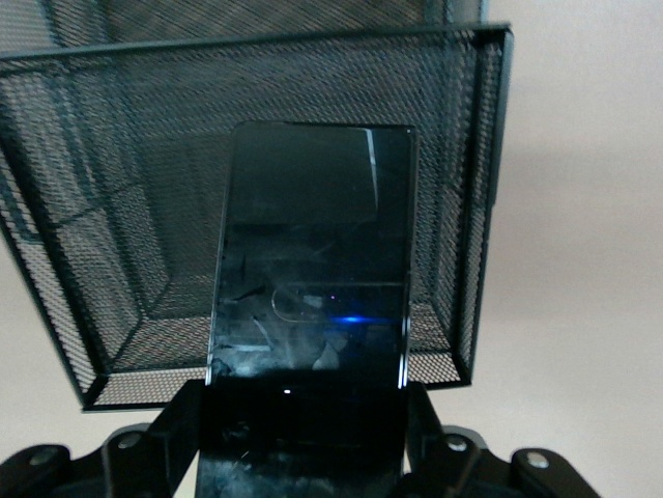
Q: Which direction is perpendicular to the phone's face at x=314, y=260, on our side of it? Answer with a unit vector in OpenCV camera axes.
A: (-0.05, -0.09, -0.99)
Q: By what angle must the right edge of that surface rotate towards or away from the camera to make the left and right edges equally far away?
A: turn it away from the camera by 5°
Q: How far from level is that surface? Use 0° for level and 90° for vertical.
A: 31°
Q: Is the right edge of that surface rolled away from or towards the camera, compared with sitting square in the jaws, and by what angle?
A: towards the camera by 3°
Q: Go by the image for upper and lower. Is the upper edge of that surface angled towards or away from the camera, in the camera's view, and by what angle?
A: away from the camera by 3°
